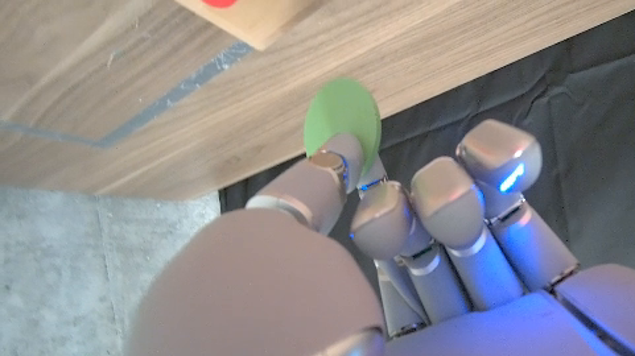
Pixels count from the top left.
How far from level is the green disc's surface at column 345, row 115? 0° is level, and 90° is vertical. 89°
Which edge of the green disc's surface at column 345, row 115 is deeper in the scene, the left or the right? left
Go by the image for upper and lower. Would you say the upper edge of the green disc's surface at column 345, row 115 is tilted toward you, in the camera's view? no
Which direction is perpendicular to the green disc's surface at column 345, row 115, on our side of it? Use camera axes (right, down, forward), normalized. (-0.64, -0.14, -0.75)
